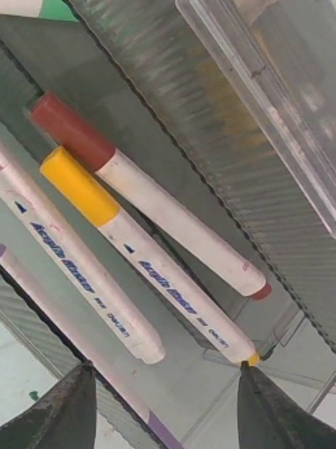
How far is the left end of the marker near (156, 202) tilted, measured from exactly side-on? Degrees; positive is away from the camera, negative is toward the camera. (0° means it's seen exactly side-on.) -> -21
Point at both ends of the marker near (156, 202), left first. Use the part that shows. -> (37, 102) and (267, 296)
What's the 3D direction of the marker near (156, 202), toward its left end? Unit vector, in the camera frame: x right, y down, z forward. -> (-0.72, -0.59, -0.38)
